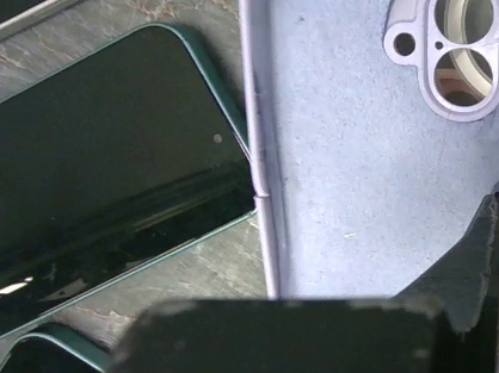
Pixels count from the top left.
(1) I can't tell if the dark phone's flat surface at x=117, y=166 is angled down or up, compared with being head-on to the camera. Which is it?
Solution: Down
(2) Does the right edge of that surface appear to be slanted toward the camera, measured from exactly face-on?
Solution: Yes
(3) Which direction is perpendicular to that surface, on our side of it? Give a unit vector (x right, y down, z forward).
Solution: (-0.45, 0.25, -0.85)
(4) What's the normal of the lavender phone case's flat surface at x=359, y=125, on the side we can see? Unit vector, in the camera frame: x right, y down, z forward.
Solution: (-0.40, 0.37, -0.84)
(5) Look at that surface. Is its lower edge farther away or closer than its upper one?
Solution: Farther away
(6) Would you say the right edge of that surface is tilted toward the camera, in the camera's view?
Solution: Yes
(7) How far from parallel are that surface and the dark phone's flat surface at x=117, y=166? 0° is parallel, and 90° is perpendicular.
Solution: 8 deg
